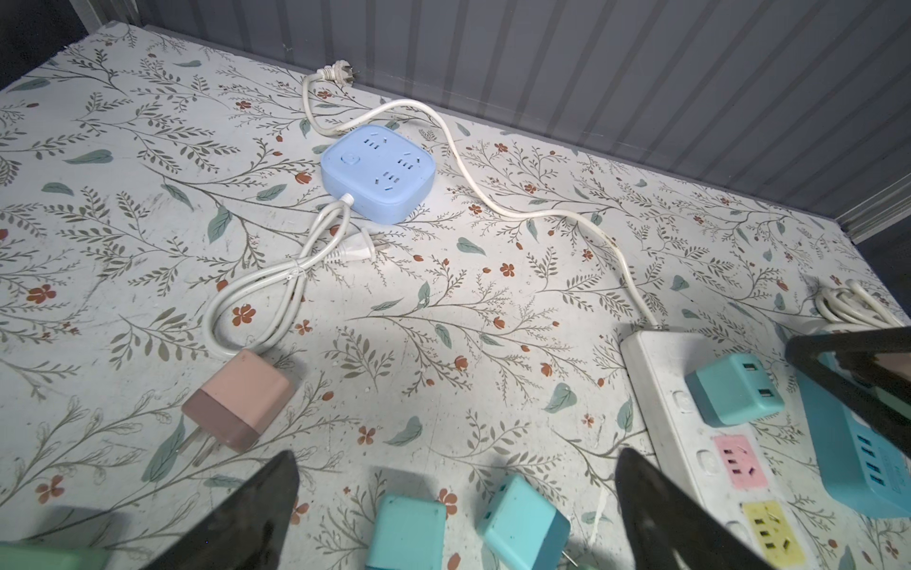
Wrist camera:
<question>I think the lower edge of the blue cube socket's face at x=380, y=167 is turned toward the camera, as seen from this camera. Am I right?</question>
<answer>yes</answer>
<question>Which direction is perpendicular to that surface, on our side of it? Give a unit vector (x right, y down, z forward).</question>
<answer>x=0.21, y=-0.53, z=-0.82</answer>
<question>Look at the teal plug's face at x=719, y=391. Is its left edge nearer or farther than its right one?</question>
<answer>farther</answer>
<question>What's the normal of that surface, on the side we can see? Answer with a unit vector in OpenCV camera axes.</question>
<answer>x=-0.97, y=0.00, z=-0.25</answer>
